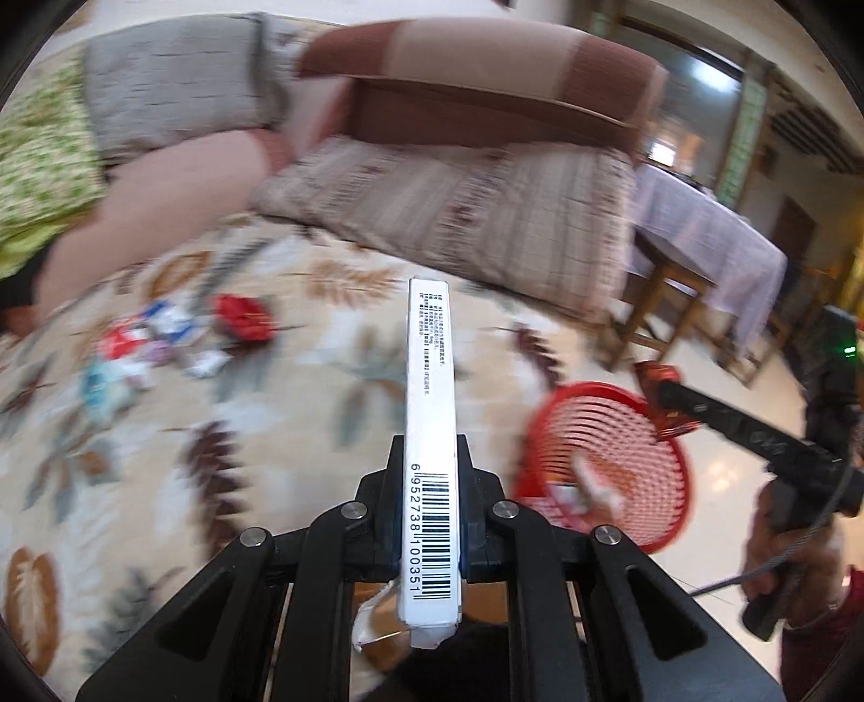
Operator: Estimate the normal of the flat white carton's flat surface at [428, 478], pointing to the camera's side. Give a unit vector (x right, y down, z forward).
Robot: [0.16, -0.53, -0.83]
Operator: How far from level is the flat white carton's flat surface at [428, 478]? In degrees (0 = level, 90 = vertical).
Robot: 16°
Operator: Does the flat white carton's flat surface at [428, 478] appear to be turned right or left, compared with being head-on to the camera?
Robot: right
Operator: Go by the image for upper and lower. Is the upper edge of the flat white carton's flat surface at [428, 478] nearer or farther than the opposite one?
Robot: farther
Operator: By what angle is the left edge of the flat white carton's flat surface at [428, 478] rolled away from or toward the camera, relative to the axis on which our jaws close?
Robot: toward by 8°
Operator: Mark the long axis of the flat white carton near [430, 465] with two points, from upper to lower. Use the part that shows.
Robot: [430, 278] and [430, 648]
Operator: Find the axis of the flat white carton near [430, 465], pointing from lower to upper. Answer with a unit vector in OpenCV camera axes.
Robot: [0.00, -0.84, 0.54]
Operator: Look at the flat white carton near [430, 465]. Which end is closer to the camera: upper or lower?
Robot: lower
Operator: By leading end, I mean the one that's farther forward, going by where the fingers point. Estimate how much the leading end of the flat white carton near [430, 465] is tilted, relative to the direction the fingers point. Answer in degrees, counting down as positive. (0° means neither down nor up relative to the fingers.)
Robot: -44
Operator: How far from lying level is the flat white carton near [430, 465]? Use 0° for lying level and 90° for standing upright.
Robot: 16°
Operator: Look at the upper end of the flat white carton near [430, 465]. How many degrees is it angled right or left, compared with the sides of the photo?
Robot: 0°
